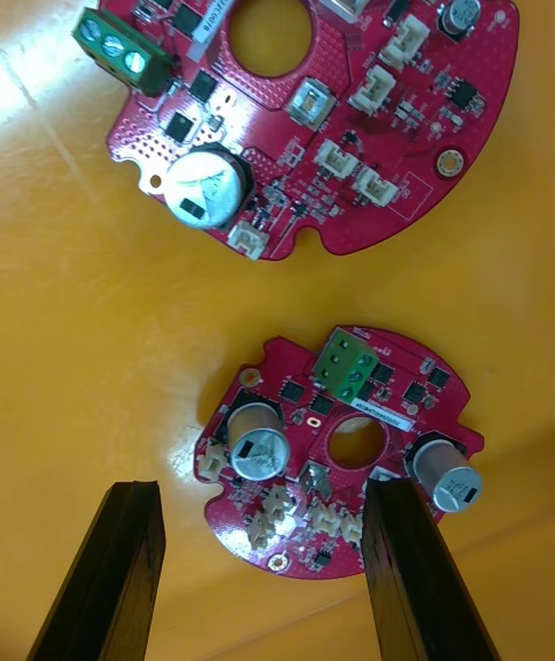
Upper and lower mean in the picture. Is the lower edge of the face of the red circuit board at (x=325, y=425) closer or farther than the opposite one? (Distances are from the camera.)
farther
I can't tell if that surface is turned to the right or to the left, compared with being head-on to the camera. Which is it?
right
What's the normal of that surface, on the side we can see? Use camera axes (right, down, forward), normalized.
x=0.18, y=0.33, z=-0.93
